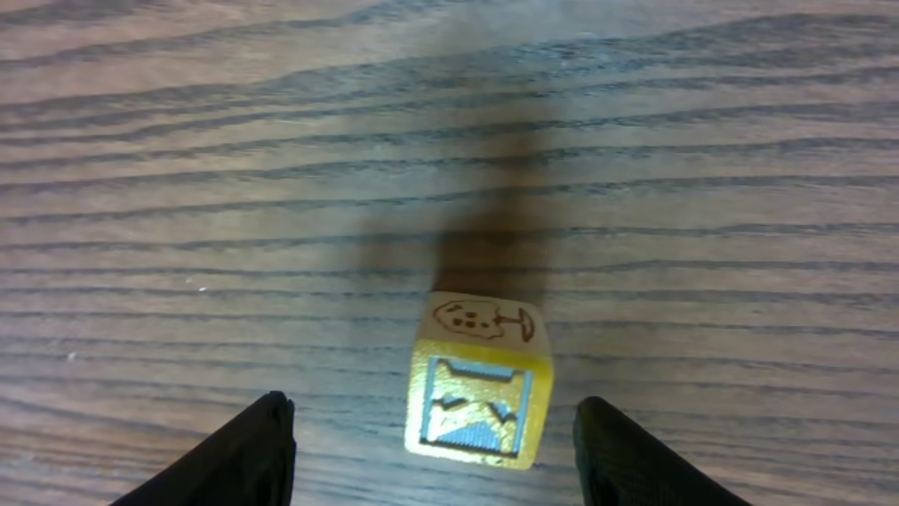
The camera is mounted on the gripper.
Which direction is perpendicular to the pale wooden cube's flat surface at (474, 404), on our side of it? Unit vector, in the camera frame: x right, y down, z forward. x=-0.08, y=0.22, z=-0.97
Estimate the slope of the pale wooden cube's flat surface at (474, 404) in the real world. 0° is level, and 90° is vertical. 2°
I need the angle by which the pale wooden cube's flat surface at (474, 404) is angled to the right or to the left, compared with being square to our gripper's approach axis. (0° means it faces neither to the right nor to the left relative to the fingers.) 5° to the left
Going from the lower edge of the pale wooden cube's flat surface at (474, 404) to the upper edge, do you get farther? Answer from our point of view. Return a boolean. False
